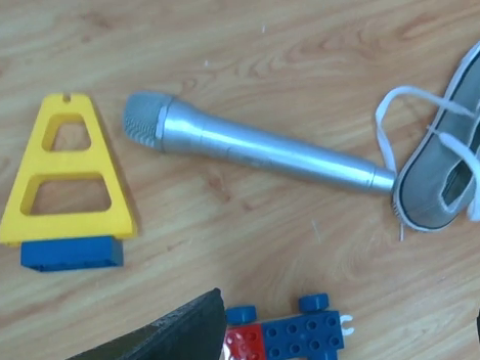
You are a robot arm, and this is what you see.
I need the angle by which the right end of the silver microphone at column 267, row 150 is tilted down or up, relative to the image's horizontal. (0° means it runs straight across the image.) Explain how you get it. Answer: Ends: right column 393, row 185; left column 124, row 111
Result: 15° down
